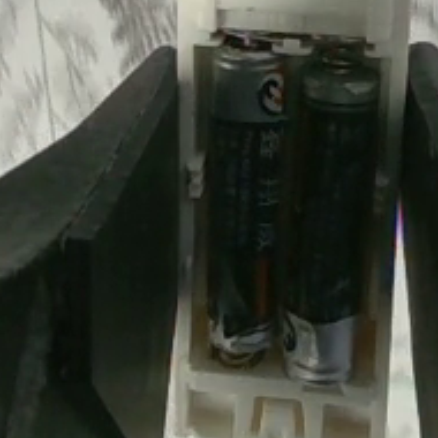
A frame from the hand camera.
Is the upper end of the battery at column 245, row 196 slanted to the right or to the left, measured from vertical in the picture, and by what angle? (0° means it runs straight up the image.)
2 deg right.

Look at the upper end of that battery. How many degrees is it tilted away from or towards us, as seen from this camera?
25 deg towards.

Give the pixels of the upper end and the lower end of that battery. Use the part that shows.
column 250, row 38 and column 240, row 365

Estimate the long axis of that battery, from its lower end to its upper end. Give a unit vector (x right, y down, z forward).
x=0.01, y=-0.90, z=-0.43

